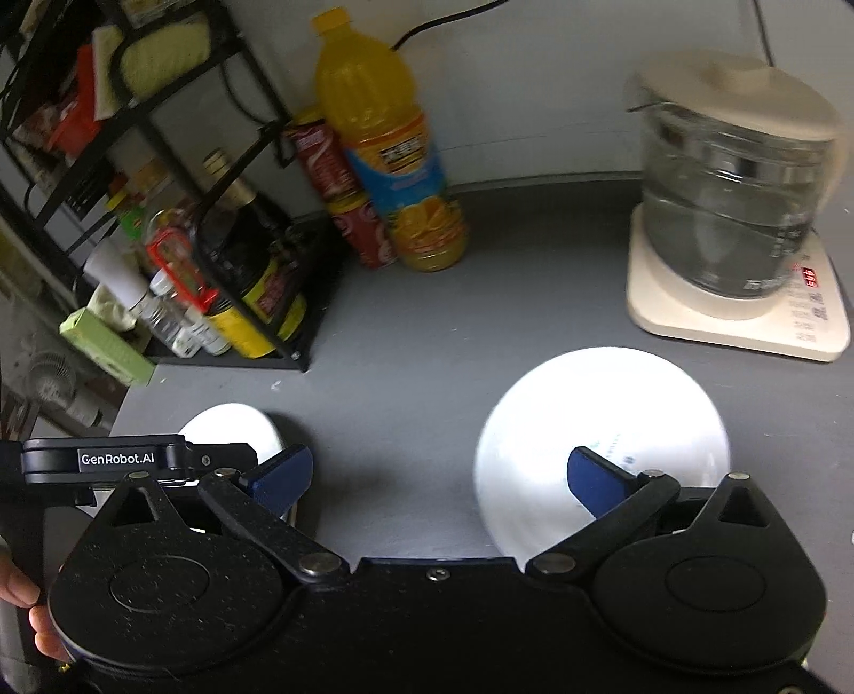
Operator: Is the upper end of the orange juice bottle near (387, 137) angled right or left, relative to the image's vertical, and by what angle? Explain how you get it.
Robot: Ends: upper (328, 11); lower (444, 268)
Result: 24° left
